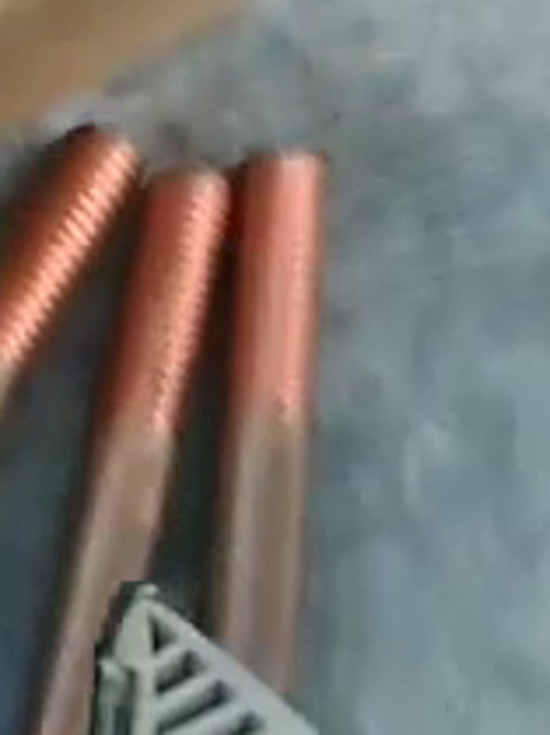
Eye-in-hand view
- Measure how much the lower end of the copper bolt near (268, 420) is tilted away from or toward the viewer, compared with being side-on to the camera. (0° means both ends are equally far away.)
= Toward by 5°
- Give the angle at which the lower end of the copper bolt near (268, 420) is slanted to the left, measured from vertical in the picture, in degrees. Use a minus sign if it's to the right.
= 3
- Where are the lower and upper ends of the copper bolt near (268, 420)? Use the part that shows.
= (254, 688) and (283, 152)
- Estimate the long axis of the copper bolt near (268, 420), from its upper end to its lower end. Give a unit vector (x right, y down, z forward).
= [-0.05, 0.99, -0.12]
